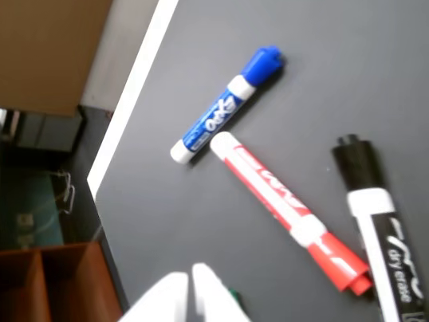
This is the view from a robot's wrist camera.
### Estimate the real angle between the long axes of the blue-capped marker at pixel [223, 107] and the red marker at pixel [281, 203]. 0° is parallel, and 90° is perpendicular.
73 degrees

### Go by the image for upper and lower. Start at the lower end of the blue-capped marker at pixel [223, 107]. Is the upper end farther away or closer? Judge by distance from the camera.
closer

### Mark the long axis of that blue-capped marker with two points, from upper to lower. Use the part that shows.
[277, 48] and [174, 160]

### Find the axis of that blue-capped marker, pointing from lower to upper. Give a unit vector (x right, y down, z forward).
x=0.61, y=-0.58, z=-0.54

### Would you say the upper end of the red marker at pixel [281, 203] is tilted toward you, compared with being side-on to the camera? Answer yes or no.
no

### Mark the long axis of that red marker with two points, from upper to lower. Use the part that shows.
[215, 135] and [365, 290]

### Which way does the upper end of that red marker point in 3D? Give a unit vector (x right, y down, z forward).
x=-0.51, y=-0.61, z=0.61

